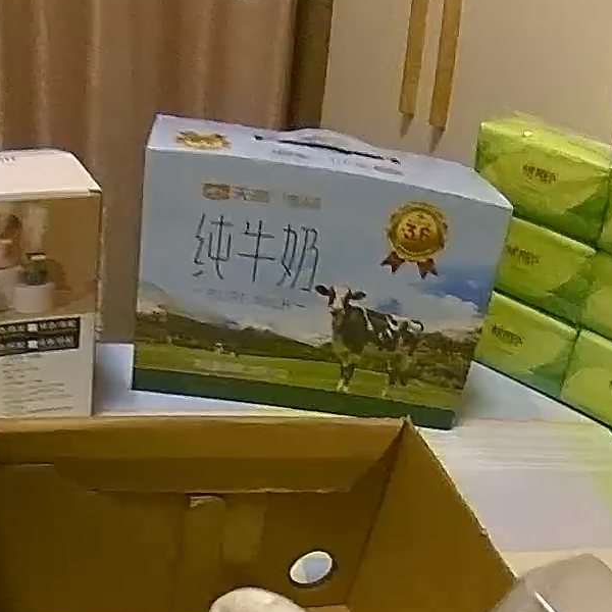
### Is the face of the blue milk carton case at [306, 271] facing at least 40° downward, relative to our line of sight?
no

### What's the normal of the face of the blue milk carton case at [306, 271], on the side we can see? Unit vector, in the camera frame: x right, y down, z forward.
[0.10, 0.38, -0.92]

